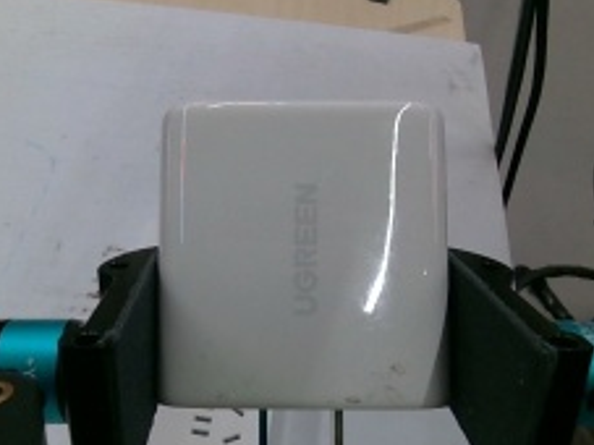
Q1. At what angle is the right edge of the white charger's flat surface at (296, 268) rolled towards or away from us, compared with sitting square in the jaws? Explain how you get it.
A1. Normal (right, down, forward): x=0.06, y=-0.09, z=-0.99
Line between the fingertips: x=1.00, y=0.00, z=0.08
Result: Towards by 1 degree

